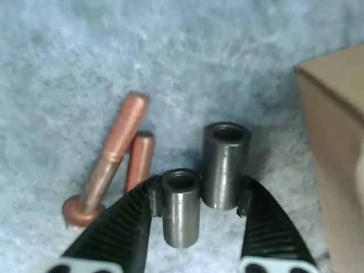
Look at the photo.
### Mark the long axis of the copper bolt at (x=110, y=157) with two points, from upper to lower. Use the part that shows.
(x=142, y=93) and (x=74, y=229)

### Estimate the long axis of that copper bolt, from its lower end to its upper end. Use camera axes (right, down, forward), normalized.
(0.48, -0.78, -0.41)

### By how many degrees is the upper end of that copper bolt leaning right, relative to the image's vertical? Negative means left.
27

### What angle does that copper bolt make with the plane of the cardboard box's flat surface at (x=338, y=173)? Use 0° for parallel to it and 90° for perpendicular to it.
50°.

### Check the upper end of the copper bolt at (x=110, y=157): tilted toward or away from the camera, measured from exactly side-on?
Toward.

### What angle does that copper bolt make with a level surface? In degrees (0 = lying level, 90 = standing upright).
4°.

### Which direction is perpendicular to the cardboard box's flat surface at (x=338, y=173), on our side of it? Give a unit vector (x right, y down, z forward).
(-0.93, 0.27, 0.26)

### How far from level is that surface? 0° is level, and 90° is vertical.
89°.

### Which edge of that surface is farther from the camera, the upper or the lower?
Lower.

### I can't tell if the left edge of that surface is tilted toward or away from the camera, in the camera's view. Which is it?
Away.

